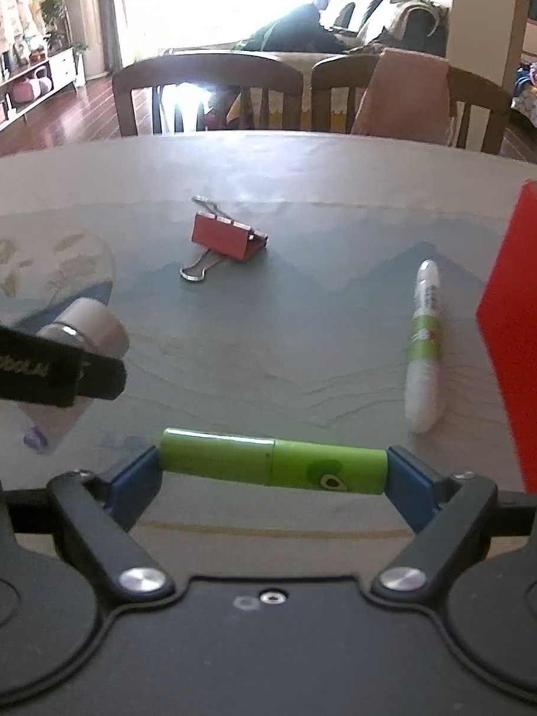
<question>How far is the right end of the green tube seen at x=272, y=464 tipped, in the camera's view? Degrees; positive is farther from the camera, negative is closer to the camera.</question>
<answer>2</answer>
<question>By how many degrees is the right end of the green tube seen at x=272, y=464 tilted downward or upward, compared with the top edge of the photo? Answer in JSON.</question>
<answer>{"direction": "down", "degrees": 7}</answer>
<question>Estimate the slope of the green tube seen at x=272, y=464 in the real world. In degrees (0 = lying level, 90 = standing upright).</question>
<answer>6°</answer>
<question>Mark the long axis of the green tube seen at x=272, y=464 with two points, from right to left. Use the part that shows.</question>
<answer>x=386, y=475 and x=158, y=449</answer>
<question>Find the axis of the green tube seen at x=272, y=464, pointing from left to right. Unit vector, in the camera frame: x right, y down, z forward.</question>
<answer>(0.99, 0.12, 0.00)</answer>
